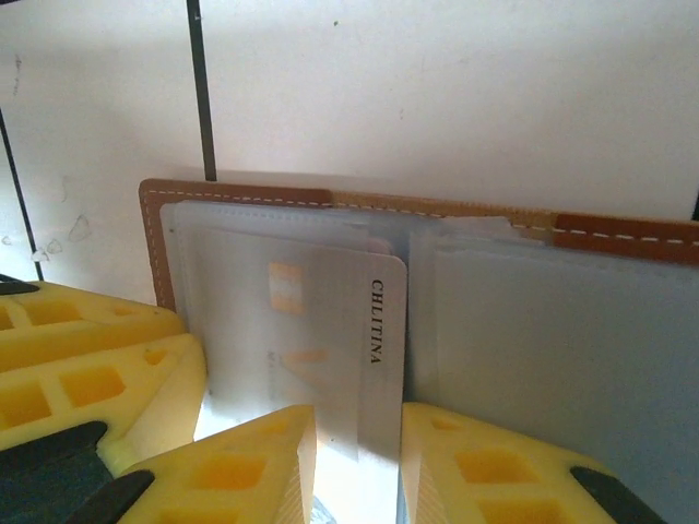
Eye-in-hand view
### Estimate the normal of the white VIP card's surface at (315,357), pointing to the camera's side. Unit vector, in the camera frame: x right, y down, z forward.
[-0.47, 0.25, -0.85]

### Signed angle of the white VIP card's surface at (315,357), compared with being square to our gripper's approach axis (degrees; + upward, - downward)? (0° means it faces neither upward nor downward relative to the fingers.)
10

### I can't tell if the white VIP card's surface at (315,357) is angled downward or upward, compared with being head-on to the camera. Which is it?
Down.

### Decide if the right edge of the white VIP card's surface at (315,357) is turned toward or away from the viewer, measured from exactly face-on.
Toward.

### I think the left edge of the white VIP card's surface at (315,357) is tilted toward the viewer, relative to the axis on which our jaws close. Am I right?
No.

